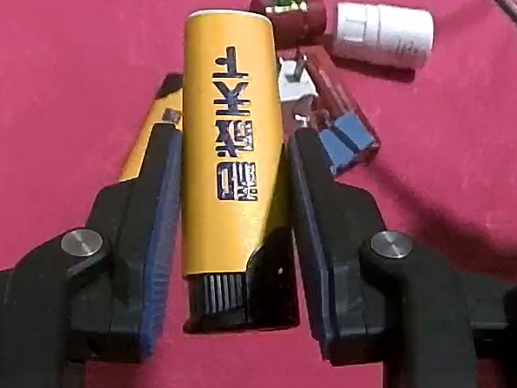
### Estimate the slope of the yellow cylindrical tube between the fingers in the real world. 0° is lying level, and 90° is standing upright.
19°

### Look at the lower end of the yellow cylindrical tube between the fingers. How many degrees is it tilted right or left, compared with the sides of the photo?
3° right

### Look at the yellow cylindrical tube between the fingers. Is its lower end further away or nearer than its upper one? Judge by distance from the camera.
nearer

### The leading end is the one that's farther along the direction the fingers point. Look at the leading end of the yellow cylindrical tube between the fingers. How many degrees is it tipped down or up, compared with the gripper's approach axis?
40° up

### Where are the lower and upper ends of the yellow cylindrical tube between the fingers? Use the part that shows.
(242, 330) and (227, 10)

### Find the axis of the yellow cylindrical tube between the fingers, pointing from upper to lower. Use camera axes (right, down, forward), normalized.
(0.06, 0.96, -0.26)

